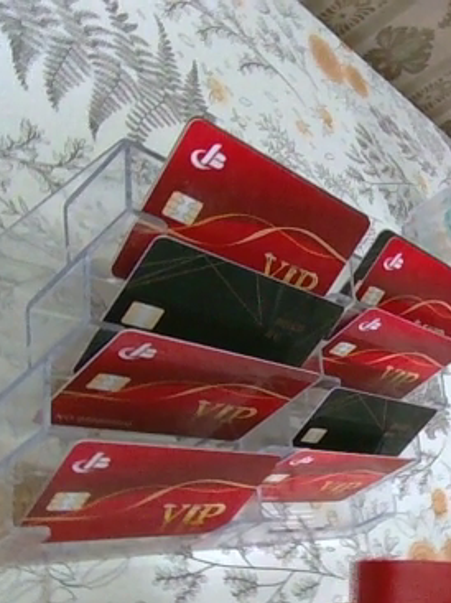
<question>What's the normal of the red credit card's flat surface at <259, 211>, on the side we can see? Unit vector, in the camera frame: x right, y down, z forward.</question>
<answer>(0.44, 0.53, -0.73)</answer>
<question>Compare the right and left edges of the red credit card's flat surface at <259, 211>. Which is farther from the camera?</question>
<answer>the right edge</answer>
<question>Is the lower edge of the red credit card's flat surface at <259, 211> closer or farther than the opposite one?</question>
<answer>farther</answer>
